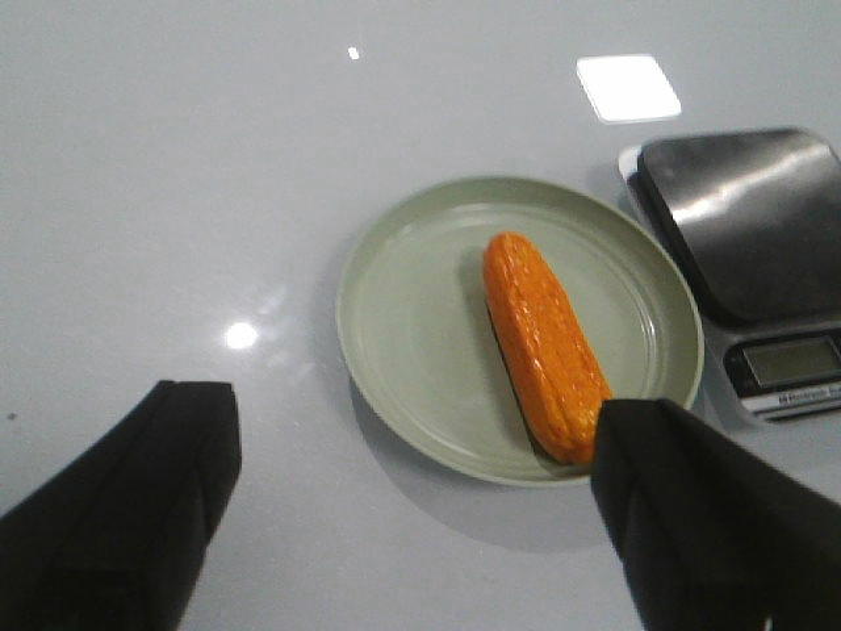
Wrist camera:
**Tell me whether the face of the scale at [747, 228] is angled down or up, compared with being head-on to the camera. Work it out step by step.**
Normal (right, down, forward): x=0.08, y=-0.51, z=-0.86
Result: Up

